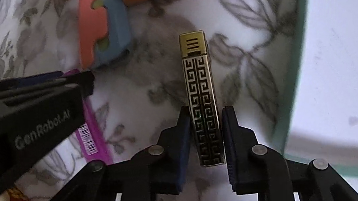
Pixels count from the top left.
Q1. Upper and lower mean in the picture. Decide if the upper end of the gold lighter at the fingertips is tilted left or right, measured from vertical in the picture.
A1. left

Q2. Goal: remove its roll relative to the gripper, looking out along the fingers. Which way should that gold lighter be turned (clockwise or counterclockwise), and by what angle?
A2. turn it 9° clockwise

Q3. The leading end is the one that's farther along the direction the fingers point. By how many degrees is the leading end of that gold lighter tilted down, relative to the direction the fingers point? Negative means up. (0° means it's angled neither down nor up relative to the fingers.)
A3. -67

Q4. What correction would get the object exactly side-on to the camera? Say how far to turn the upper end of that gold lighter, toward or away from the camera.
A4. turn it 4° away from the camera

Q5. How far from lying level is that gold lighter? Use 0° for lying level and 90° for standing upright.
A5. 7°

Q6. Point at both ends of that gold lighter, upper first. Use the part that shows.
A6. [192, 31] and [212, 165]

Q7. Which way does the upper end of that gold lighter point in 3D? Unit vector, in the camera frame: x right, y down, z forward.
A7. [-0.14, -0.99, -0.04]

